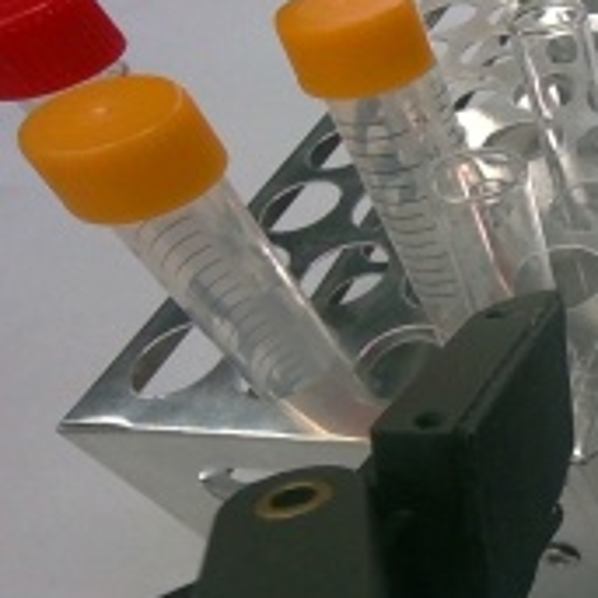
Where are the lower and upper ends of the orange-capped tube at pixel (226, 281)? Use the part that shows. (355, 436) and (66, 92)
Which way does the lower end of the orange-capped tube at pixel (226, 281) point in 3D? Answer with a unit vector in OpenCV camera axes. (0.42, 0.66, 0.62)
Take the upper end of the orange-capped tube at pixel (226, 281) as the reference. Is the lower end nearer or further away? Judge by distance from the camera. Further away
